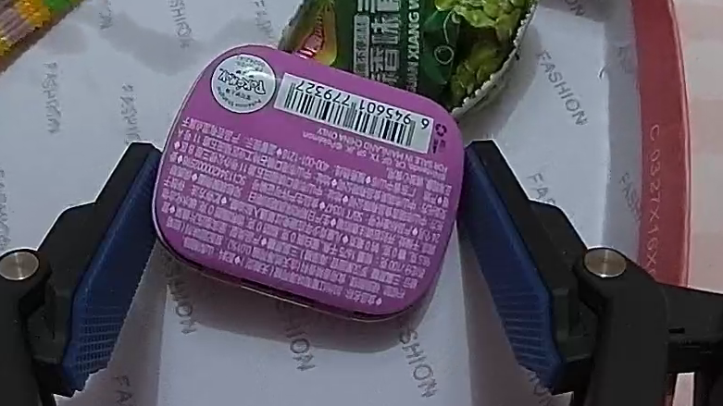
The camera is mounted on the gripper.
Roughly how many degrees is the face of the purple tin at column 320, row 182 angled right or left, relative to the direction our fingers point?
6° right
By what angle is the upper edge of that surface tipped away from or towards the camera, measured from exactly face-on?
6° away from the camera
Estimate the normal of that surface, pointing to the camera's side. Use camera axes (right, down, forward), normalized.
x=0.17, y=-0.06, z=-0.98
